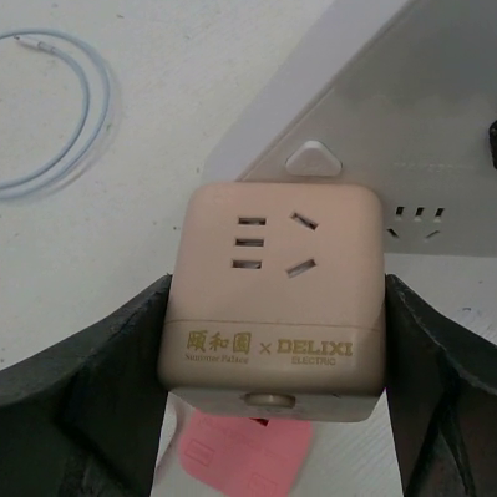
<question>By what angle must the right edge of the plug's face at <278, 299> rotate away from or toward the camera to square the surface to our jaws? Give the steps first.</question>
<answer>Normal (right, down, forward): (-0.12, -0.44, -0.89)
Line between the fingertips: (0.99, 0.01, -0.10)
Result: Turn it 2 degrees away from the camera</answer>
